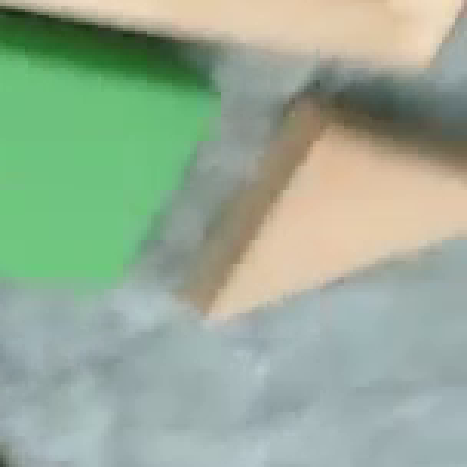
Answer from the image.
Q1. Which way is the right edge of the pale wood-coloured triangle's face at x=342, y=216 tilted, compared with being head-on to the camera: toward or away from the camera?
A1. away from the camera

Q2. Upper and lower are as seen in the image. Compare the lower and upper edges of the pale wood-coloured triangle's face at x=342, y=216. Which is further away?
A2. the lower edge

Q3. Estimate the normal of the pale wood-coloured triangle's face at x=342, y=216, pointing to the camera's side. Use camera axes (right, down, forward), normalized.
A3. (0.37, 0.58, -0.73)

